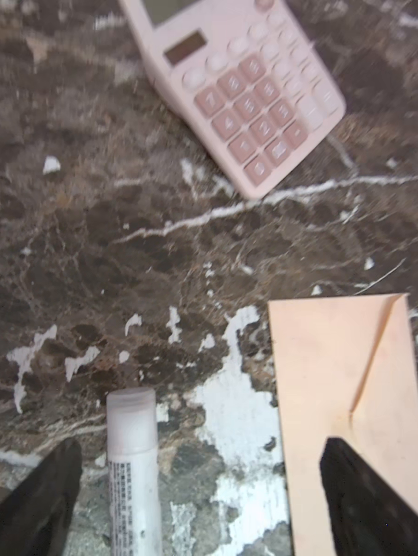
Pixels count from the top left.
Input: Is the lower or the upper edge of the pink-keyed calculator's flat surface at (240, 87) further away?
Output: Upper.
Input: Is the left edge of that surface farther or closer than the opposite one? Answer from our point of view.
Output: Closer.
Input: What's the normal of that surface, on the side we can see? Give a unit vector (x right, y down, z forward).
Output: [0.37, -0.08, -0.92]
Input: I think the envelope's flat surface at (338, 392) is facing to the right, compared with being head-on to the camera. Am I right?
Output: Yes.
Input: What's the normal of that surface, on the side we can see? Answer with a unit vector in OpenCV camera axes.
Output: [0.24, -0.20, -0.95]
